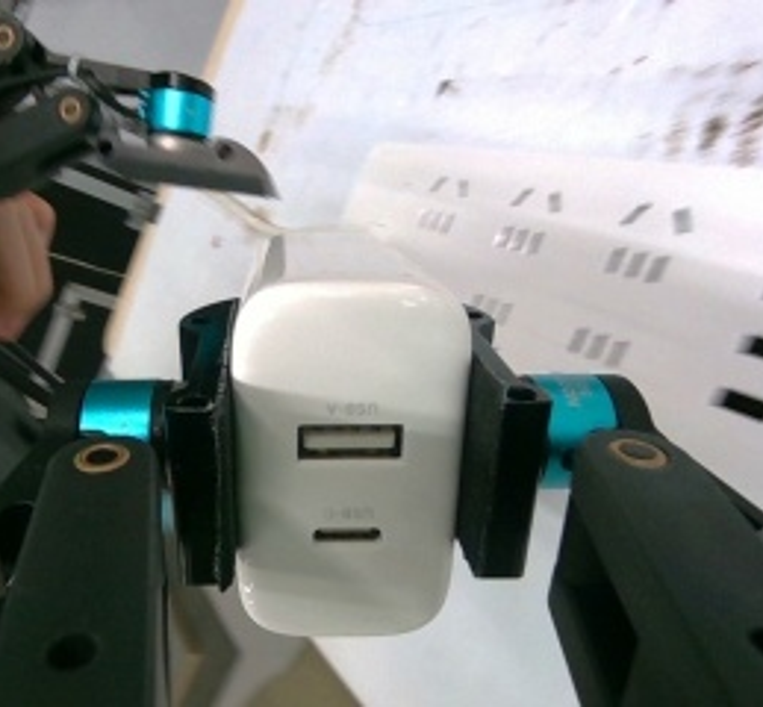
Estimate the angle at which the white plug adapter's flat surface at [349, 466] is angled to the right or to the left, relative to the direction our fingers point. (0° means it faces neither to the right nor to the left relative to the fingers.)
1 deg to the left
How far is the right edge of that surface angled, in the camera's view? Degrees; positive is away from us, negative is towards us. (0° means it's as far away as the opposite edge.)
6
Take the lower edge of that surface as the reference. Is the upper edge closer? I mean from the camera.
yes
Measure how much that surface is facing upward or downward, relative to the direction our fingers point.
3 deg upward
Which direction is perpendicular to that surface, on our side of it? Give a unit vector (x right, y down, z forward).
[0.15, 0.26, -0.95]
